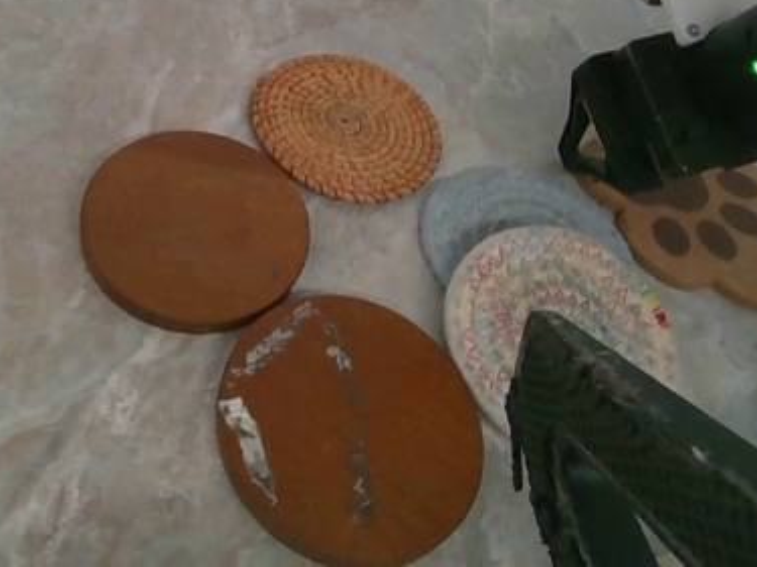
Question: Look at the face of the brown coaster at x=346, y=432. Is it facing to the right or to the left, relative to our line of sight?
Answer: right

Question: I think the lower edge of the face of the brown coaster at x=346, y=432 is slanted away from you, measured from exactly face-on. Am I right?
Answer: no

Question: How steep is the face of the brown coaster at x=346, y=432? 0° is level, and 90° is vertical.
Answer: 1°

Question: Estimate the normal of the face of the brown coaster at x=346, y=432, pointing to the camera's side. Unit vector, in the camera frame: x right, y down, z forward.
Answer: x=0.29, y=-0.50, z=-0.82

